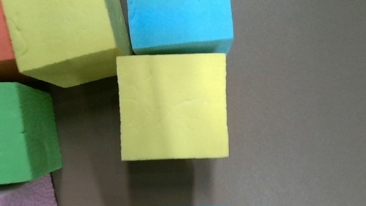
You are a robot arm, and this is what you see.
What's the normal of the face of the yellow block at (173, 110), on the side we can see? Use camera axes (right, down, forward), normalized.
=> x=-0.03, y=-0.12, z=-0.99
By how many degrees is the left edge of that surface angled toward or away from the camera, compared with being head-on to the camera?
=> away by 4 degrees
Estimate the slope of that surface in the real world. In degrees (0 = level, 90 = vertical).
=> 1 degree
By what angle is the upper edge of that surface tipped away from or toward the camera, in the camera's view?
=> away by 6 degrees
